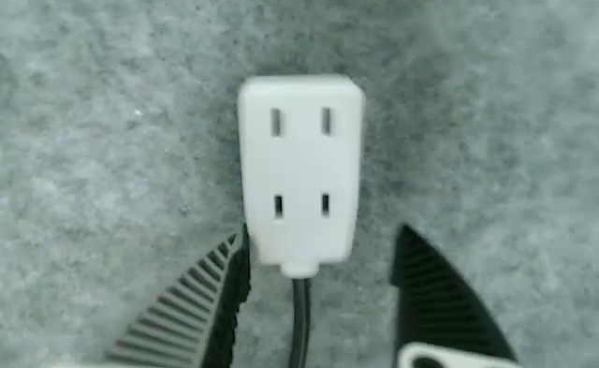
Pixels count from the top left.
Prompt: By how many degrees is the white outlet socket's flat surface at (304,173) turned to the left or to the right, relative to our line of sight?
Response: 2° to the right

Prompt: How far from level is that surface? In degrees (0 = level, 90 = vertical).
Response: 6°

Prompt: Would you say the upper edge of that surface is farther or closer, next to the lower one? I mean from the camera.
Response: closer

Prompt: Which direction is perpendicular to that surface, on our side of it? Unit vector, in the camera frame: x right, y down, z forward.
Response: (0.01, 0.36, -0.93)

